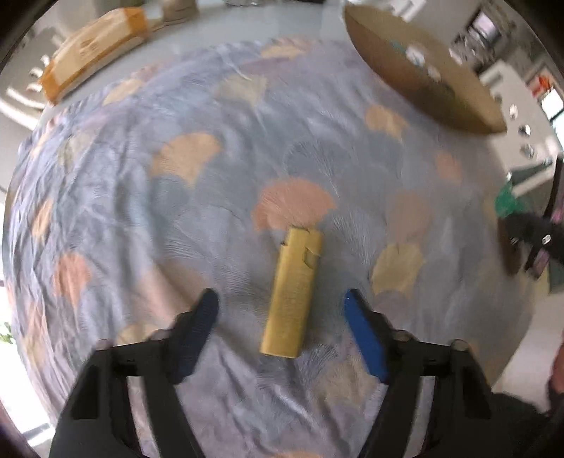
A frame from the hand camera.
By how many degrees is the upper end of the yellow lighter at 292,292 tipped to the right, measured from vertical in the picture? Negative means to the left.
11
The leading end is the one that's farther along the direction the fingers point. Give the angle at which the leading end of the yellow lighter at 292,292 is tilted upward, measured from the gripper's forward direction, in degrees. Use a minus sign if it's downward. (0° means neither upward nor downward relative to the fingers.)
60
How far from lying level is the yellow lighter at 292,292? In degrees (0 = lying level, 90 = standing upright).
1 degree
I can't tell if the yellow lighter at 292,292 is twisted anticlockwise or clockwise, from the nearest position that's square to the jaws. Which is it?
Clockwise
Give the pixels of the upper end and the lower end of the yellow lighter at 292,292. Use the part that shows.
304,227 and 279,357
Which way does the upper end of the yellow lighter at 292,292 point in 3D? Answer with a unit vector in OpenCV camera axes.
[0.19, -0.94, 0.29]
